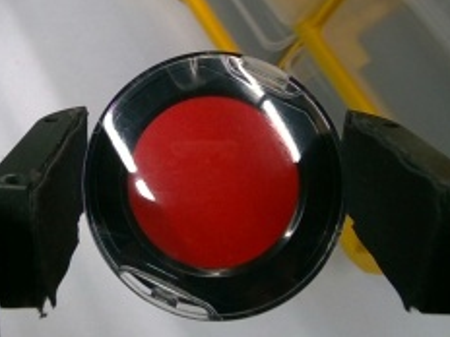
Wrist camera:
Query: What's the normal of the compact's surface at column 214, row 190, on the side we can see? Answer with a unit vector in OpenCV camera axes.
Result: [0.15, 0.07, -0.99]
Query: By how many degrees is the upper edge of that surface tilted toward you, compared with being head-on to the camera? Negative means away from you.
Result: 7
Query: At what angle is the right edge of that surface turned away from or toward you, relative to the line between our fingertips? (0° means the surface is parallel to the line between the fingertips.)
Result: Away by 1 degree
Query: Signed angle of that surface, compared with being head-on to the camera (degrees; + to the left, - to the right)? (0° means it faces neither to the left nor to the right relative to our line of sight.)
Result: -7
